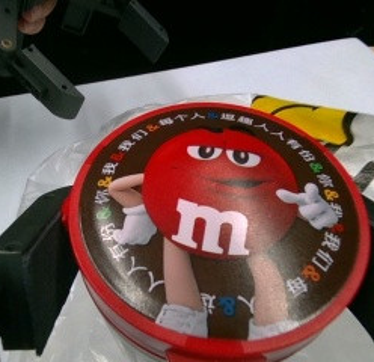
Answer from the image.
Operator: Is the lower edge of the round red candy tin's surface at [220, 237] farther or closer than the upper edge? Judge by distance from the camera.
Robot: closer
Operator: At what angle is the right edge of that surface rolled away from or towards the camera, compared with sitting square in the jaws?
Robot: away by 1°
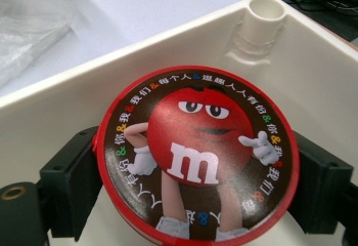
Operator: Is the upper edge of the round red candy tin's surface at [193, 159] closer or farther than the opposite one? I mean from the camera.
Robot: farther
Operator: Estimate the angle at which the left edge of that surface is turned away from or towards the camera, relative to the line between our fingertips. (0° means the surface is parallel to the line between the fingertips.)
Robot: towards by 2°
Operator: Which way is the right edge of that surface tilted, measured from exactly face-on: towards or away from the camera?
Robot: away
